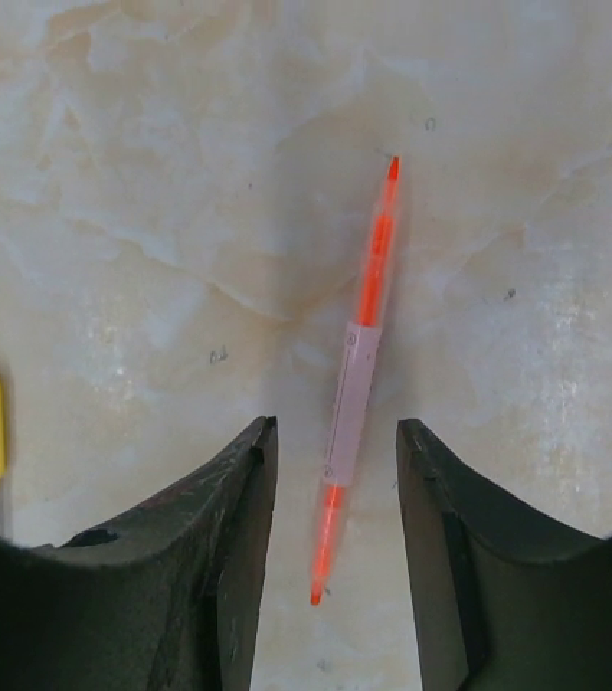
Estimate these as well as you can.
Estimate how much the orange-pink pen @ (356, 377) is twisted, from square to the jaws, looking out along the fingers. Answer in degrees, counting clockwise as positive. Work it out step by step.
Ends: upper (397, 157); lower (313, 603)
Axis, lower to upper (right, down, forward): (0.16, -0.96, -0.24)
Fingers: (0.05, -0.76, 0.65)
Result: 12

